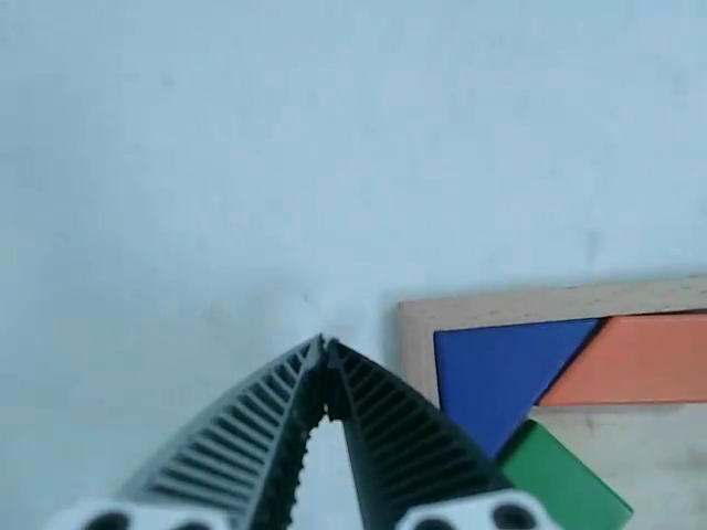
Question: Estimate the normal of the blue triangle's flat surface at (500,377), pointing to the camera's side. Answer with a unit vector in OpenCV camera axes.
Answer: [-0.08, -0.13, -0.99]

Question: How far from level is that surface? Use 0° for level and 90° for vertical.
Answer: 2 degrees.

